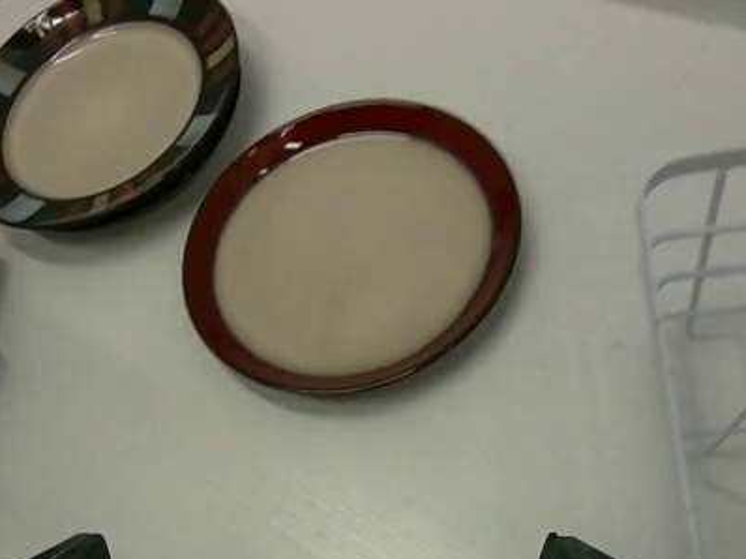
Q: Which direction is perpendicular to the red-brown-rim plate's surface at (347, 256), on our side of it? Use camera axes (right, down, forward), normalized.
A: [-0.21, -0.54, -0.82]
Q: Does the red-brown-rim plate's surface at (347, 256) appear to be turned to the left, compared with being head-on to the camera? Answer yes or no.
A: Yes
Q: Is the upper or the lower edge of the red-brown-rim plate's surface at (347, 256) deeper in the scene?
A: Upper
